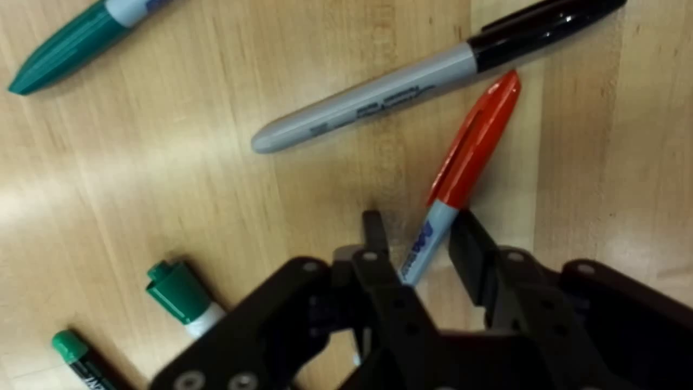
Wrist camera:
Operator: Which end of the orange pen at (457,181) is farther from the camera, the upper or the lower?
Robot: the lower end
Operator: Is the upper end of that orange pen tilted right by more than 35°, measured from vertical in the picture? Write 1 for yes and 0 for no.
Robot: 0
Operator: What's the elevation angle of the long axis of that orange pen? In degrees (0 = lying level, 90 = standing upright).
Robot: 3°
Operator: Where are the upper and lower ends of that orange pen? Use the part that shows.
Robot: (512,70) and (406,283)
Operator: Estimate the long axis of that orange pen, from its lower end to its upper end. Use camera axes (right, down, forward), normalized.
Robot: [0.36, -0.88, -0.29]
